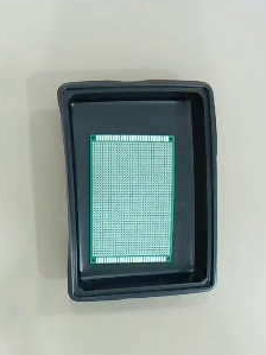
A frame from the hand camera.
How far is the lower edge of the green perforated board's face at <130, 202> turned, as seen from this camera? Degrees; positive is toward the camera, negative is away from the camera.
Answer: -6
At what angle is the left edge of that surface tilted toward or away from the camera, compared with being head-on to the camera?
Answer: 12 deg toward
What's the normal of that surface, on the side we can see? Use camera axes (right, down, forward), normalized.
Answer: (0.21, 0.05, -0.98)
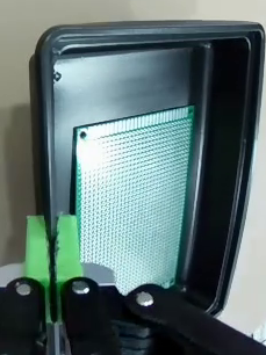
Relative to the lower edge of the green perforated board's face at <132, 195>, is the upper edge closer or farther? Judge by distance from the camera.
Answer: Closer
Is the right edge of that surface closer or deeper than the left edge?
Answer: Deeper
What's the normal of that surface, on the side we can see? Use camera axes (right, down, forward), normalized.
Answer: (0.61, 0.36, -0.70)
